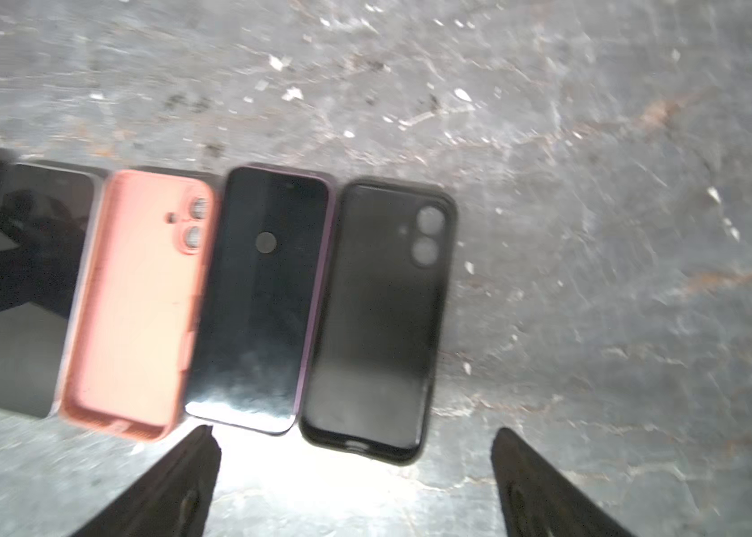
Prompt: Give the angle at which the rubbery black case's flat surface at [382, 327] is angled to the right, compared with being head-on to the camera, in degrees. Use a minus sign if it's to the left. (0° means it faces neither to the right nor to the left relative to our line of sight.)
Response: 3

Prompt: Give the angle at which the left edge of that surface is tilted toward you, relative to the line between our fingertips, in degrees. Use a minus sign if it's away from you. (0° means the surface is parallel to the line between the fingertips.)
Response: -2

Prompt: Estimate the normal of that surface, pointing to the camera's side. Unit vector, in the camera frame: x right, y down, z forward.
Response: x=0.03, y=-0.10, z=-0.99

